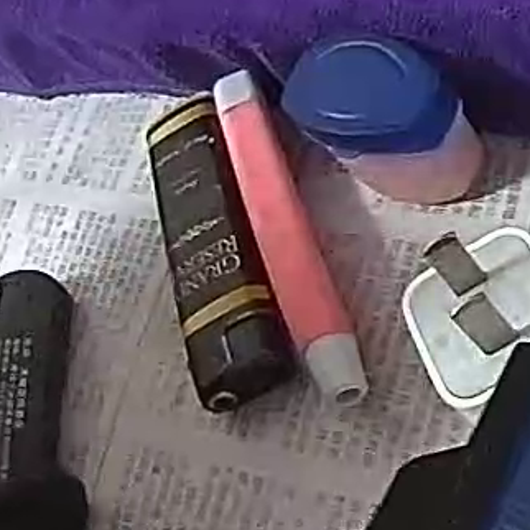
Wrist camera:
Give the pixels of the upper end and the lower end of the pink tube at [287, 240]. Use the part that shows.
[230, 74] and [353, 403]
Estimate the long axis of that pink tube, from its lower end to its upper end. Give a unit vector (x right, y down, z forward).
[-0.28, -0.77, 0.58]
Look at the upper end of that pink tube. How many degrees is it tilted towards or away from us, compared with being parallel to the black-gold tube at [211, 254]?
Towards us by 2 degrees
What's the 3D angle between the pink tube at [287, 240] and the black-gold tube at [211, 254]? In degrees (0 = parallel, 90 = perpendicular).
3 degrees
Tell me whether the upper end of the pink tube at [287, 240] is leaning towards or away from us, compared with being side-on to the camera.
Away from us
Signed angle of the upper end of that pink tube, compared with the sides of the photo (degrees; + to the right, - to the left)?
-20
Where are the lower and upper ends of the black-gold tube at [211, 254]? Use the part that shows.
[254, 403] and [177, 102]
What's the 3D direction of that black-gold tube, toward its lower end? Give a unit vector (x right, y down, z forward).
[0.23, 0.77, -0.60]
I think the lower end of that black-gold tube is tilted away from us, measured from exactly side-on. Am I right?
No
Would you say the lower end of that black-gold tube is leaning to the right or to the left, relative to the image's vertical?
To the right
